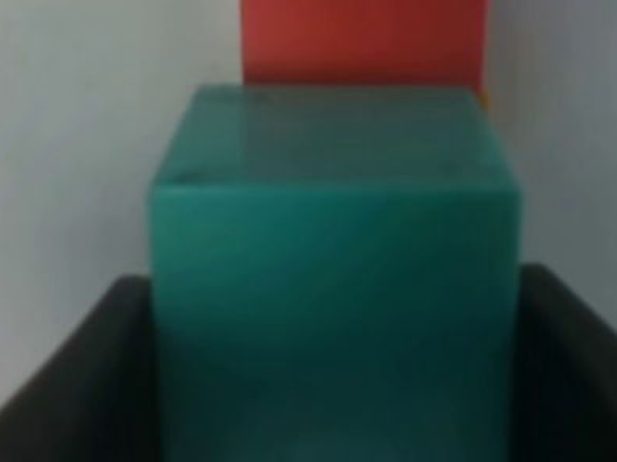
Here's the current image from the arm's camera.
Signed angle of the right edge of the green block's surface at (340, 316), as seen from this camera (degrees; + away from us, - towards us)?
4
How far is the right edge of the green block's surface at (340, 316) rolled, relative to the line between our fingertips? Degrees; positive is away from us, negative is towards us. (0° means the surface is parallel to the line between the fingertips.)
-1
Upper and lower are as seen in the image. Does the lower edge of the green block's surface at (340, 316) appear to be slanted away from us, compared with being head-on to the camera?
Yes.
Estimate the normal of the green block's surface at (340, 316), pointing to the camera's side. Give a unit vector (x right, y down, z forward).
[0.04, 0.31, -0.95]
